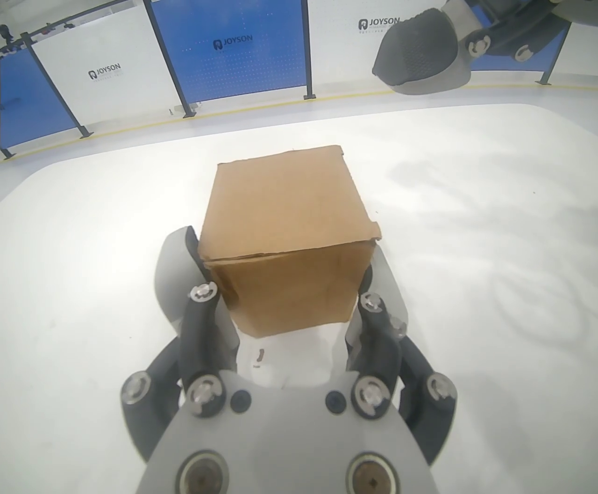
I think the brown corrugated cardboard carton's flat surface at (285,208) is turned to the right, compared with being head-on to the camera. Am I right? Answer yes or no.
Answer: No.
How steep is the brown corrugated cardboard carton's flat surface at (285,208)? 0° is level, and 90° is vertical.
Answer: 4°.
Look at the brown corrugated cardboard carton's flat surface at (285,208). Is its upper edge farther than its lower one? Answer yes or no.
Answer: Yes.
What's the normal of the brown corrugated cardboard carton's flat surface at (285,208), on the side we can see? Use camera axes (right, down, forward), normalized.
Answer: [-0.07, -0.62, -0.78]
